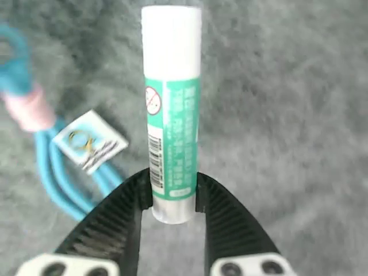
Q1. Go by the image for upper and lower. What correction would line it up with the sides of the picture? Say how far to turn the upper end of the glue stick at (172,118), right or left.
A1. Turn it 1° right

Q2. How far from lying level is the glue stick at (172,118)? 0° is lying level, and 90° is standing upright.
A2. 2°

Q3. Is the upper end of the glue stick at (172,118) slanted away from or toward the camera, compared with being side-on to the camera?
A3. Toward the camera

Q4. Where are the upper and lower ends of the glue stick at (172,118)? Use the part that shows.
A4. (171,5) and (173,224)

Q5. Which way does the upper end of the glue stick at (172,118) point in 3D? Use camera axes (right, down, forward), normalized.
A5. (0.01, -0.90, -0.45)

